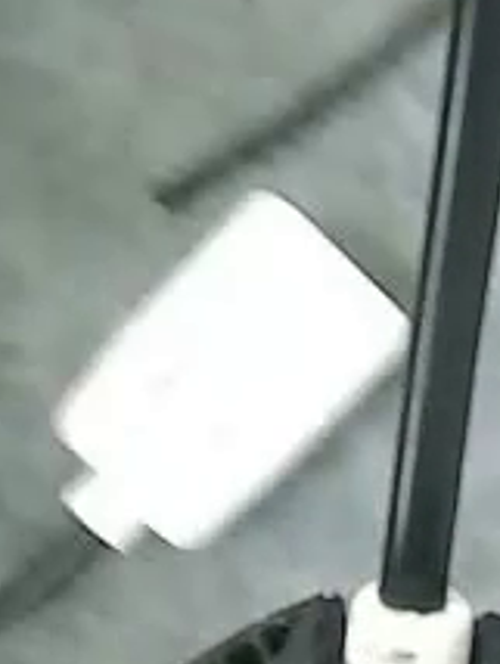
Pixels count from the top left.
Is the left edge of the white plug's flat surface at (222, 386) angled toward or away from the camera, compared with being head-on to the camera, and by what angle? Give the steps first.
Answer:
Normal (right, down, forward): (-0.14, -0.09, -0.99)
Result: 9 deg away
